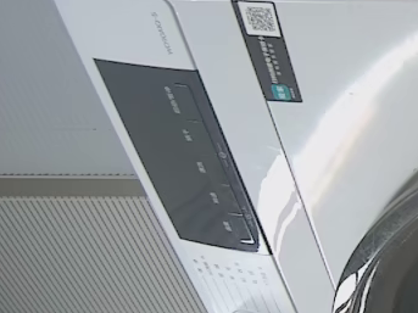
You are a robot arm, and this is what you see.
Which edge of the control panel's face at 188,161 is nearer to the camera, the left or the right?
the right edge
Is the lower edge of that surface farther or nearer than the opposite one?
farther
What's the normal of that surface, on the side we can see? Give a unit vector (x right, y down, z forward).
x=-0.58, y=0.55, z=-0.60
